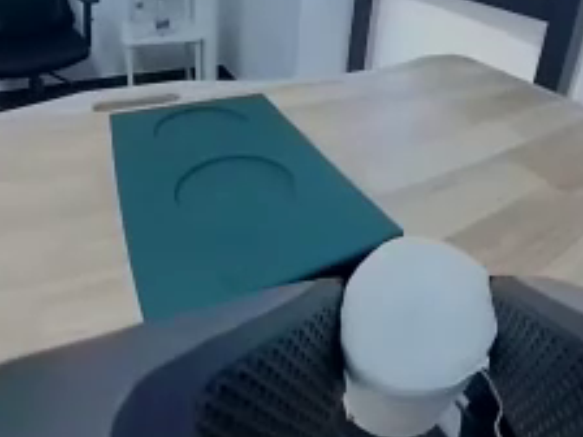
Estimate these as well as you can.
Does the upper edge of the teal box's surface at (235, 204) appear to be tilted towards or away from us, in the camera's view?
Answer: away
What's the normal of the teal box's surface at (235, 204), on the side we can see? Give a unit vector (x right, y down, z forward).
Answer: [-0.01, -0.76, -0.64]
